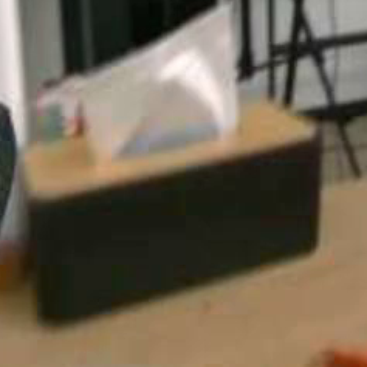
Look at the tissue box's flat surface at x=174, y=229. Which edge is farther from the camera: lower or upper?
Lower
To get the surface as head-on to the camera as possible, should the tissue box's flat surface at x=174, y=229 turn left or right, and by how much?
Turn it left by 21 degrees
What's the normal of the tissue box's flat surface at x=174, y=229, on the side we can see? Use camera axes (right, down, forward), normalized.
x=0.34, y=0.38, z=-0.86
